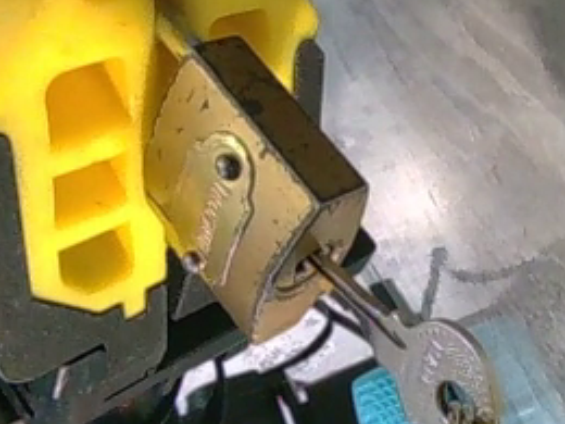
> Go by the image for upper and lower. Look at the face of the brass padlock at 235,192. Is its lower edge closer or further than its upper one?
Further.
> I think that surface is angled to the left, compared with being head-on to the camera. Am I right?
Yes.
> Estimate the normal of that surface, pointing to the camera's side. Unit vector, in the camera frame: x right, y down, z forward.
[-0.73, 0.29, -0.62]
